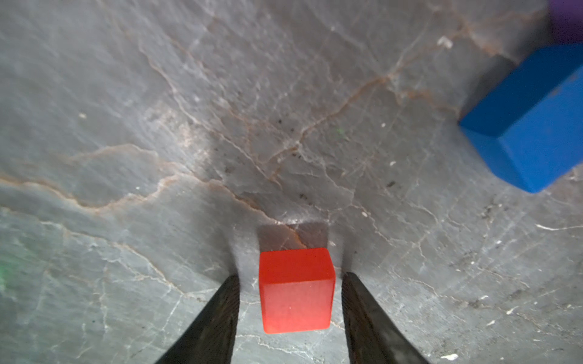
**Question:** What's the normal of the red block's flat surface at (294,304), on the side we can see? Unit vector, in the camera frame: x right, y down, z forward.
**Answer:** x=0.06, y=0.43, z=-0.90

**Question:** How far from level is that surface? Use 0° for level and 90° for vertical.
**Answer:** 3°.

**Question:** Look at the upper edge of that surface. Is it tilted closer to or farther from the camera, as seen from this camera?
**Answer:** Closer to the camera.

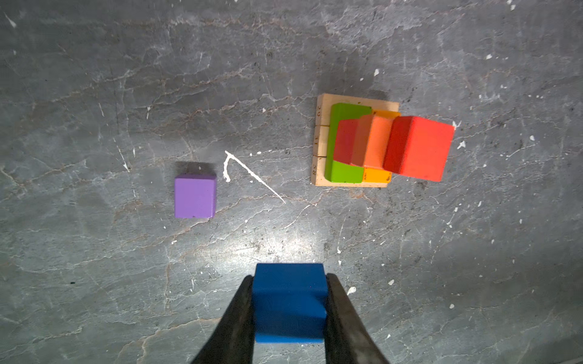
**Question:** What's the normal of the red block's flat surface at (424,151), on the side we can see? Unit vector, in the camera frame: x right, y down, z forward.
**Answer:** x=0.24, y=0.25, z=-0.94

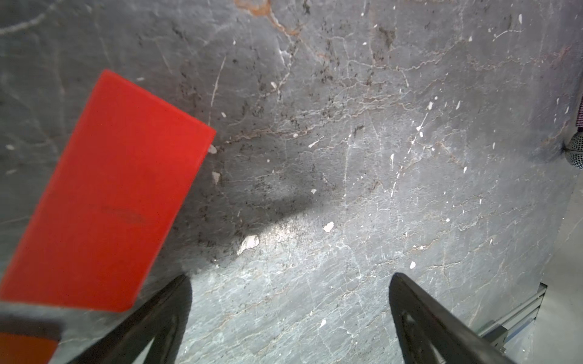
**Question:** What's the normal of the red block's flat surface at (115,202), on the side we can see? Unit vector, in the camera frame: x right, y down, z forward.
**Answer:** x=0.42, y=0.25, z=-0.87

